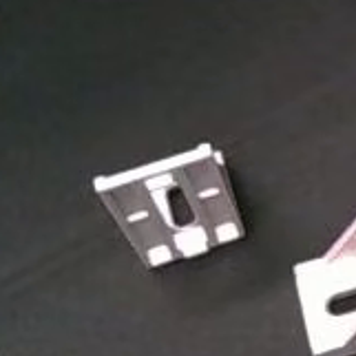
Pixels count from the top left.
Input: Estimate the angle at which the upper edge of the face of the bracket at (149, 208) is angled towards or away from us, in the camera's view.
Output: Towards us by 43 deg.
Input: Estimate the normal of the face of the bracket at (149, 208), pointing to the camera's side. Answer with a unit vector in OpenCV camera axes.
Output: x=0.19, y=0.65, z=-0.73
